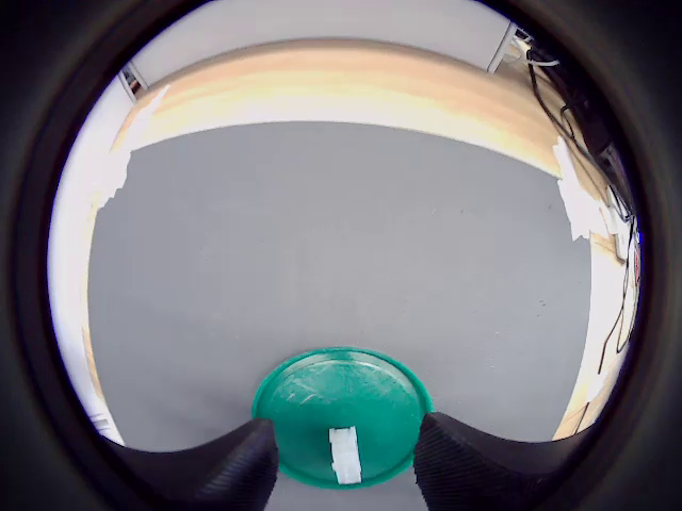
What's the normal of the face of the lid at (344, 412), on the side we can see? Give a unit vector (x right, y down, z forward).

x=-0.03, y=-0.14, z=-0.99

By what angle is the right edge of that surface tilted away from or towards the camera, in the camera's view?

towards by 1 deg

